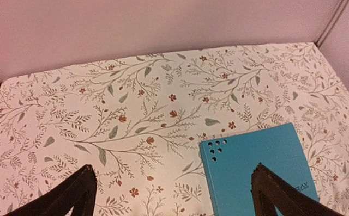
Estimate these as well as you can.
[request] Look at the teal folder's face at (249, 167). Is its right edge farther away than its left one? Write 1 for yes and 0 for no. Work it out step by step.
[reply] Normal (right, down, forward): [0.13, -0.43, -0.89]
Result: 1
